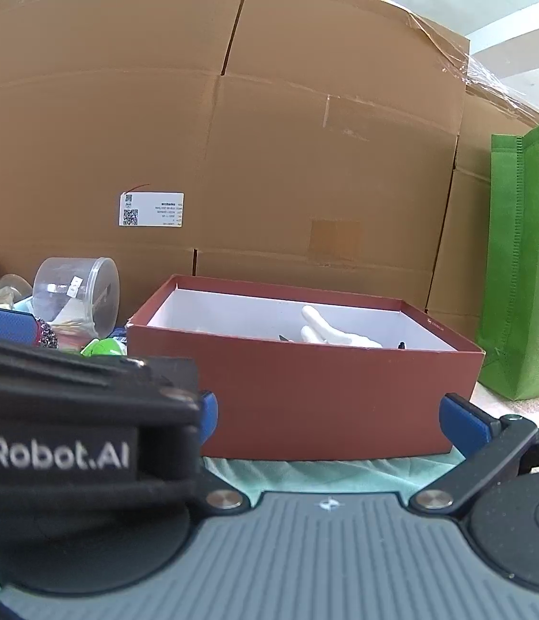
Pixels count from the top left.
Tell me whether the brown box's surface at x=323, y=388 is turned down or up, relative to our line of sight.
Down

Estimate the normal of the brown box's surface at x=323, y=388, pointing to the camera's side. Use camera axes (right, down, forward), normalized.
(0.07, 0.31, -0.95)

